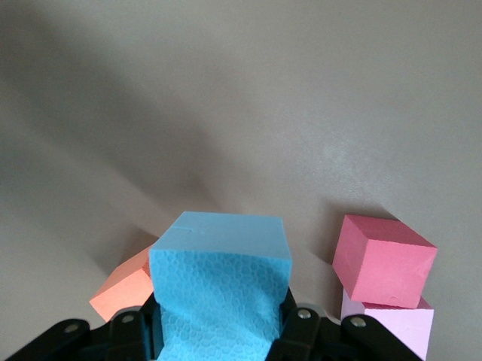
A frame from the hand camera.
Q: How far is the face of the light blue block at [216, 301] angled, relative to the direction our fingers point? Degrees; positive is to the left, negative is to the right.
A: 3
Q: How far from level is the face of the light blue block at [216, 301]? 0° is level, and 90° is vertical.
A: 8 degrees
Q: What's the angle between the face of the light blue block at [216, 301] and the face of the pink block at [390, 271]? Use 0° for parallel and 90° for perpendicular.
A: 7 degrees
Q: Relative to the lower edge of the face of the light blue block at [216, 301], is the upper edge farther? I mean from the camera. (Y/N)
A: N
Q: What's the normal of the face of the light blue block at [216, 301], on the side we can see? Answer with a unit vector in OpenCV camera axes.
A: [-0.04, 0.11, -0.99]
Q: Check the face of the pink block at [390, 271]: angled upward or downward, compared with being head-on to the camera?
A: down
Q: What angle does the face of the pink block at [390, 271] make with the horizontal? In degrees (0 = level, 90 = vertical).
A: 1 degree
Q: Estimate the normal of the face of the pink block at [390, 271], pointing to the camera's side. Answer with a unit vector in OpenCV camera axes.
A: [-0.03, 0.23, -0.97]
